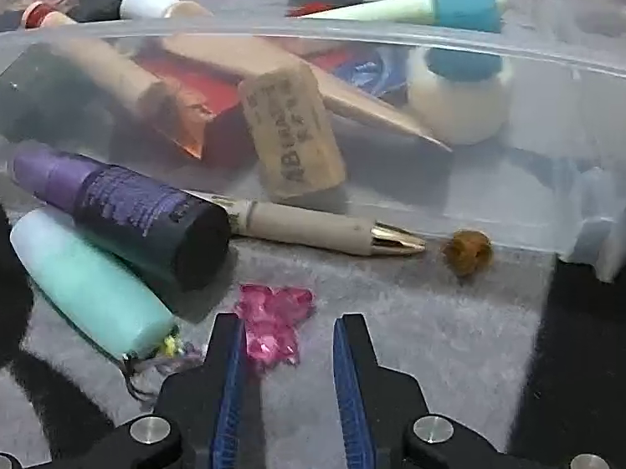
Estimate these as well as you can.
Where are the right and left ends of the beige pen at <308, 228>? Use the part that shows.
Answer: <424, 251> and <192, 204>
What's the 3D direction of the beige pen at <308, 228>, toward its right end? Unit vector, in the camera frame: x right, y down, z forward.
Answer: x=0.96, y=0.20, z=-0.21
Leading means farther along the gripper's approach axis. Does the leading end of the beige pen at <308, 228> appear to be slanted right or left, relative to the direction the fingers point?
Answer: Left.
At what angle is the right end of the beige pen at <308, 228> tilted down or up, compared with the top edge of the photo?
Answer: Down by 11°.
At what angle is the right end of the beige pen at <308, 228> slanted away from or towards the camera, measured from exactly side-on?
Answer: Towards the camera by 14°.
